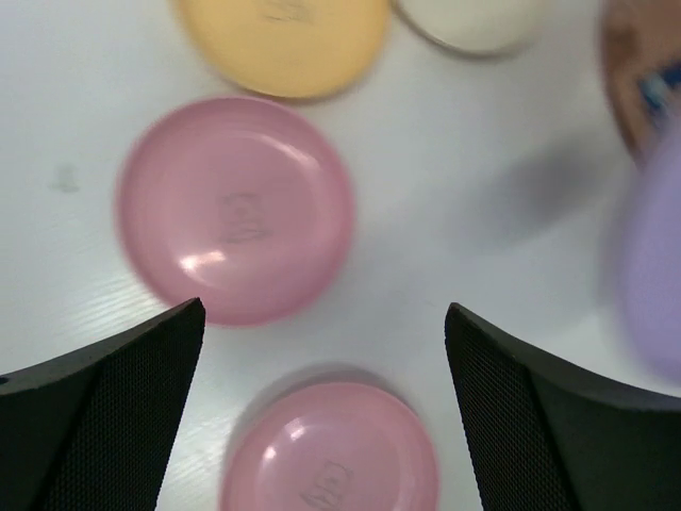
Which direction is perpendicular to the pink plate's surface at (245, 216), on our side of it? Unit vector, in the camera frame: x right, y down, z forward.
(0.25, -0.05, -0.97)
